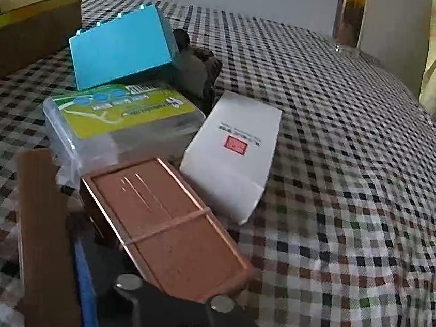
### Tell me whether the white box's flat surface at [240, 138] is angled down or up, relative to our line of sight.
up

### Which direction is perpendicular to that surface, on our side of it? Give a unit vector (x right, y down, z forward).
[0.28, -0.74, -0.61]

